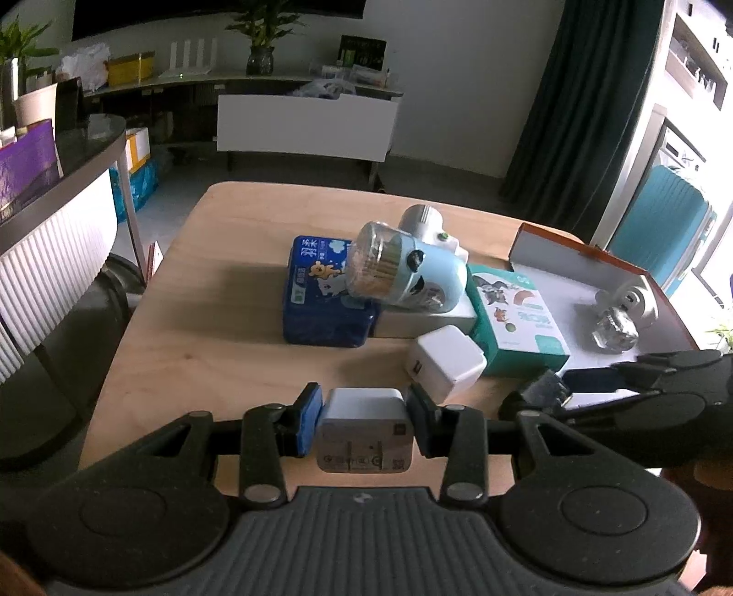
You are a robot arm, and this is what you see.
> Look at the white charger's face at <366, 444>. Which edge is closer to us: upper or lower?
The upper edge.
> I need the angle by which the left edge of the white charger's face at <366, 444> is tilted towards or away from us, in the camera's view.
Towards us by 1°.
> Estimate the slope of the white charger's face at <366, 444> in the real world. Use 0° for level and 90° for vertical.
60°.
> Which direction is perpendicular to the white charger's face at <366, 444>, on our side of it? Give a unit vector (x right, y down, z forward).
[0.02, 0.18, -0.98]
